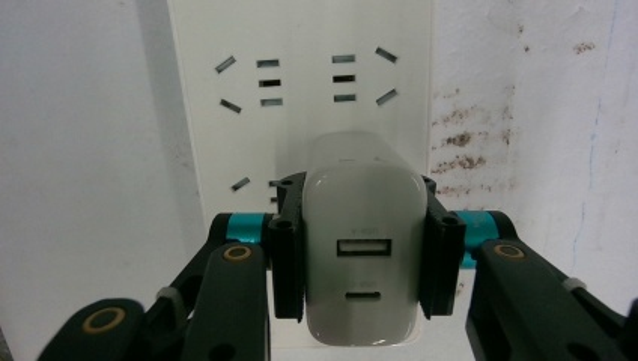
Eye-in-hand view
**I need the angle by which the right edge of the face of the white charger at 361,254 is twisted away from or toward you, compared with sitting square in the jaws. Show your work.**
Normal (right, down, forward): x=-0.01, y=0.27, z=-0.96
Line between the fingertips: x=1.00, y=0.01, z=0.01
Result: 1 deg toward

